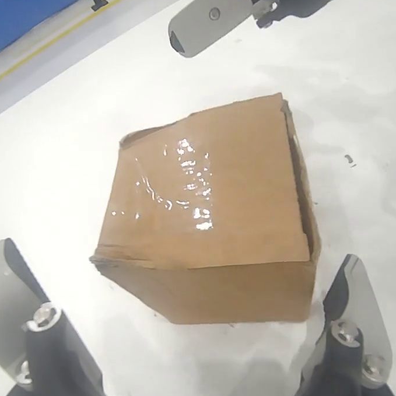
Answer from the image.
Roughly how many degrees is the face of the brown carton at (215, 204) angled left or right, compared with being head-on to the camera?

15° left

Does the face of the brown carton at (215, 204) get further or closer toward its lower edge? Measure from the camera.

closer

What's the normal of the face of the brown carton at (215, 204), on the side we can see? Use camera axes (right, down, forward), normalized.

(-0.28, -0.55, -0.79)

